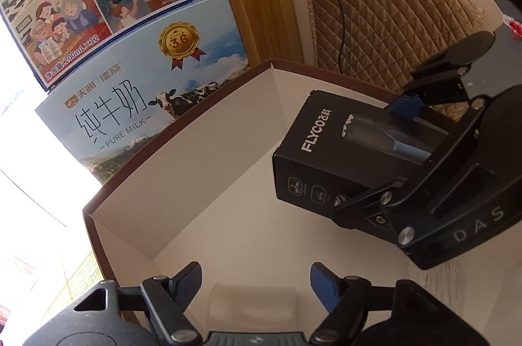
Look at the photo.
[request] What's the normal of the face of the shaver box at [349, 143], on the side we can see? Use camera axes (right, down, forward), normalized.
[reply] [-0.11, -0.62, -0.78]
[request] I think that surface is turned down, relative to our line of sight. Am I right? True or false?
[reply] false
